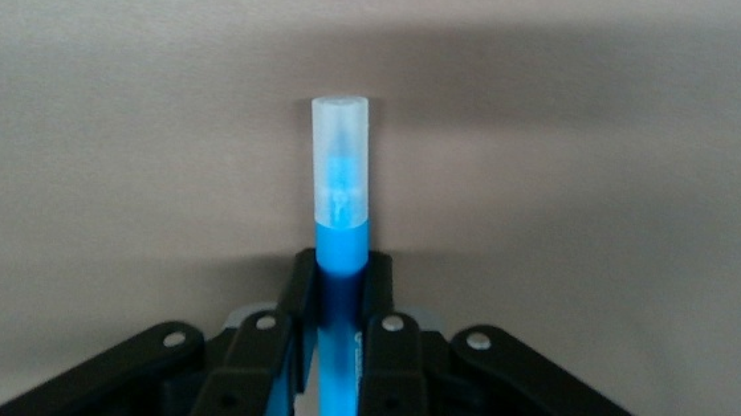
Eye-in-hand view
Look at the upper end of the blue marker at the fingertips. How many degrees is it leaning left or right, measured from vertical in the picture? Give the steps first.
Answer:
Ends: upper column 344, row 97; lower column 337, row 415
Result: 1° right
